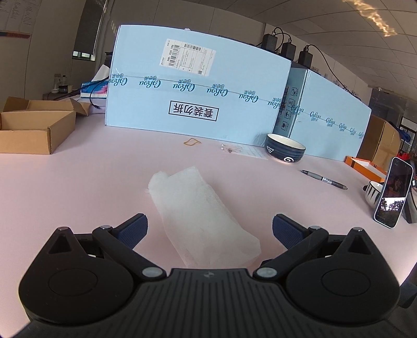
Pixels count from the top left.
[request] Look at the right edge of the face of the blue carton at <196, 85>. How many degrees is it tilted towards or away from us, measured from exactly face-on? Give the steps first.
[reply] Normal (right, down, forward): (0.15, 0.46, -0.88)
Result: 5° away from us
